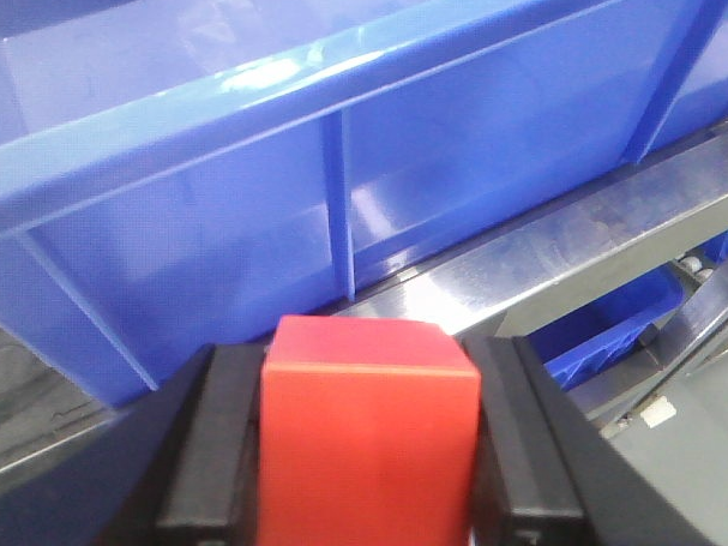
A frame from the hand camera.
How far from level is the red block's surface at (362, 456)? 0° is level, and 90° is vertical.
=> 45 deg
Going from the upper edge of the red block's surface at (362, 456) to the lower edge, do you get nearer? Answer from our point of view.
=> no
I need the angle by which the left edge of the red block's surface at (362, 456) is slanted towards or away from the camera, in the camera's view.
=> towards the camera by 5 deg
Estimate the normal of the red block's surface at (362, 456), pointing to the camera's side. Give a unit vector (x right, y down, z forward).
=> (0.08, 0.20, -0.98)
